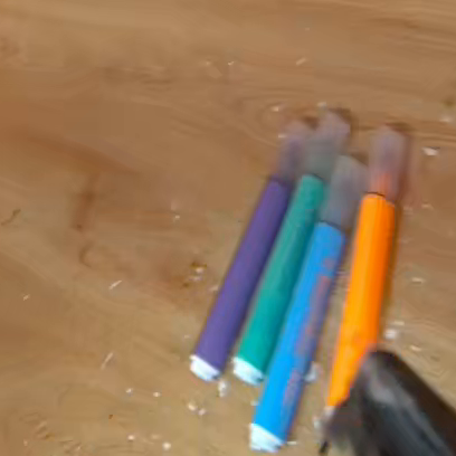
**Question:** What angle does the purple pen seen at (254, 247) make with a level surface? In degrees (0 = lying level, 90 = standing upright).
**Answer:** 2 degrees

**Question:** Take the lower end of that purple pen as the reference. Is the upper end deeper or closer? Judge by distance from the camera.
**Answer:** deeper

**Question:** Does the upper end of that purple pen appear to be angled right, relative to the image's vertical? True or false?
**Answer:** true

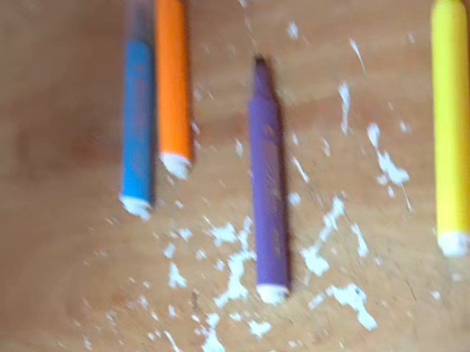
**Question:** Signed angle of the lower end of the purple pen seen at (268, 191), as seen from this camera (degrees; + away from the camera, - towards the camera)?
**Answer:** -28

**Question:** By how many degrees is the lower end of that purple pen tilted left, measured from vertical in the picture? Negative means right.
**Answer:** -3

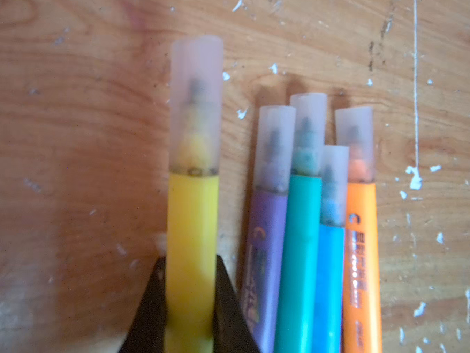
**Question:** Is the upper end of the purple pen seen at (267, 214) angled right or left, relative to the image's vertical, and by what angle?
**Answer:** 6 degrees right

